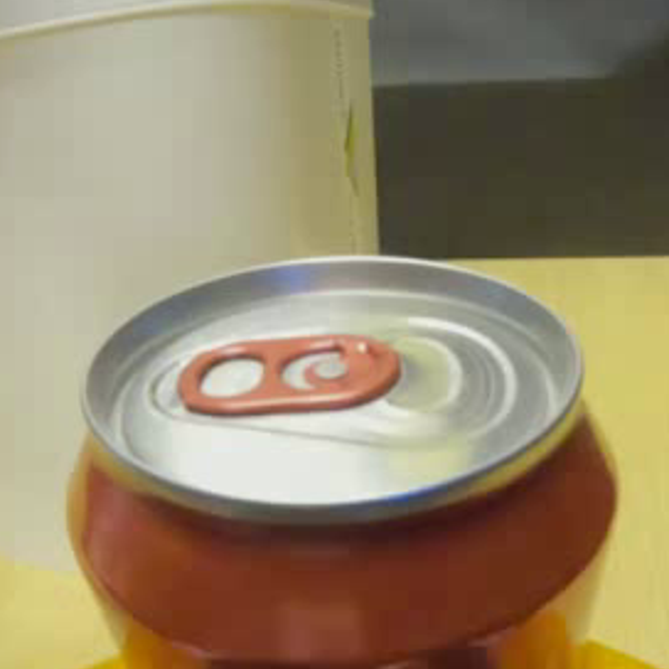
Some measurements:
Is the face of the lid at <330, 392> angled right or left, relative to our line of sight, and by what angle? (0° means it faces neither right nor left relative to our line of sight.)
8° left
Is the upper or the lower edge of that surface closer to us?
lower
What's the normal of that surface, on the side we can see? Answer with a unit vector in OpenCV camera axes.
(-0.08, -0.80, -0.59)
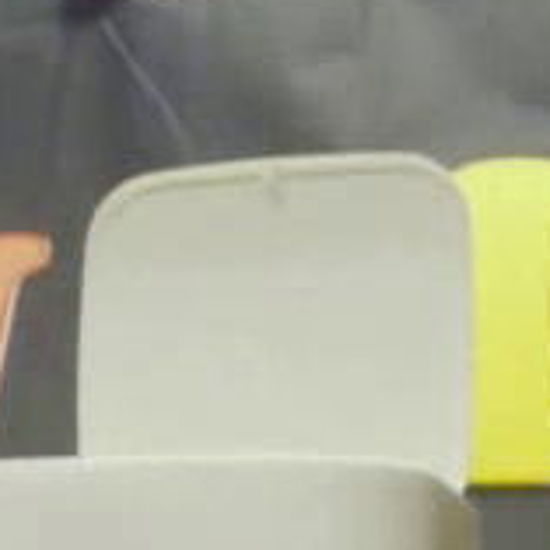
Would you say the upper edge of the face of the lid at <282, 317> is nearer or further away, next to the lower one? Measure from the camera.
further away
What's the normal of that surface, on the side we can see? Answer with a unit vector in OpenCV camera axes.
(-0.31, -0.27, -0.91)
